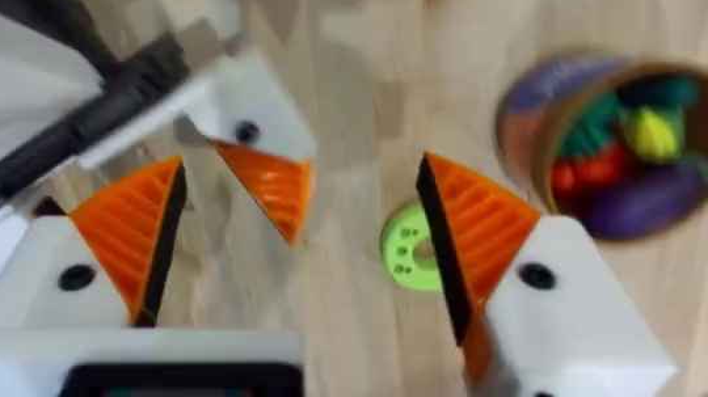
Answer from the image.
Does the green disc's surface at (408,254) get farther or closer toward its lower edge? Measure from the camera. farther
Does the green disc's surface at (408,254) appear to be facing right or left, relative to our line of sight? right
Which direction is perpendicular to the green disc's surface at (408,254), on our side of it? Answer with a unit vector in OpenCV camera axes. x=0.17, y=0.42, z=-0.89
